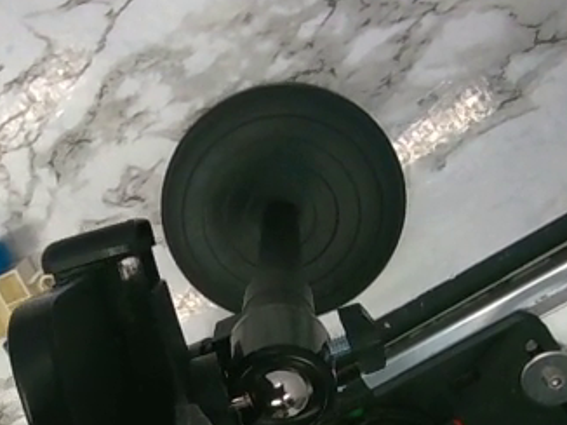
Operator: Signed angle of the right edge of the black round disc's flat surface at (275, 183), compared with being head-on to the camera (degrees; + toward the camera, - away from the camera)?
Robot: 2
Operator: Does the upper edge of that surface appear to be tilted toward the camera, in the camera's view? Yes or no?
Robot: yes
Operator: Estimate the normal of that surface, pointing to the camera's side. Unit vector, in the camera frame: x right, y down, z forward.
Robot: (-0.02, 0.19, -0.98)
